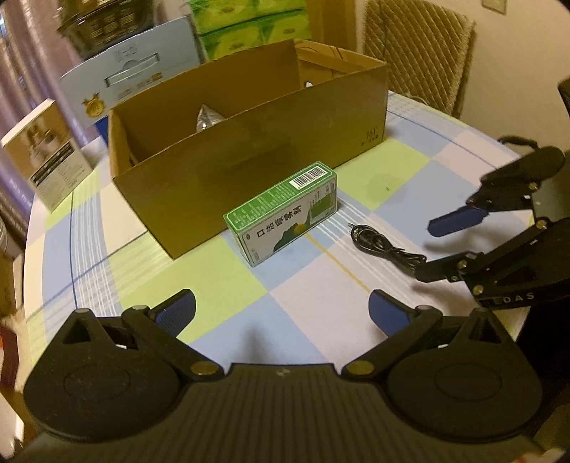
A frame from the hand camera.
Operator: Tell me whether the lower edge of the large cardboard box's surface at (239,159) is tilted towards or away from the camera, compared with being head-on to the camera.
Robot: Away from the camera
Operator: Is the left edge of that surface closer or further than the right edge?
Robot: Closer
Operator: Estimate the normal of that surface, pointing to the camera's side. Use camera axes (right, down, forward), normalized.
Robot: [0.55, 0.64, -0.53]
